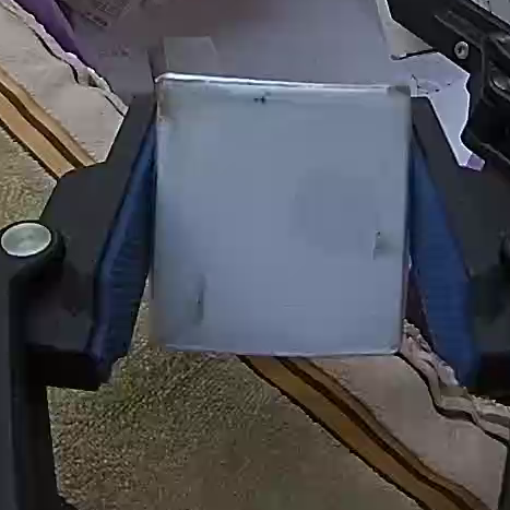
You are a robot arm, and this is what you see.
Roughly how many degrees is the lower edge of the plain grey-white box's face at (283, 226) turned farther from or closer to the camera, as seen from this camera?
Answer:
farther by 6°
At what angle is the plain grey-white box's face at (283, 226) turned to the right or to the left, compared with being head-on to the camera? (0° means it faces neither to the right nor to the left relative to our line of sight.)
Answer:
right by 8°
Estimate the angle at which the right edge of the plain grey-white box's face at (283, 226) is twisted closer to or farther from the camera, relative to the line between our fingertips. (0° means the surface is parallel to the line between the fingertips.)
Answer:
farther by 6°
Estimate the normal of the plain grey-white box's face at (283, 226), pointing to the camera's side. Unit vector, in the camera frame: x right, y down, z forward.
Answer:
(0.09, 0.15, -0.99)
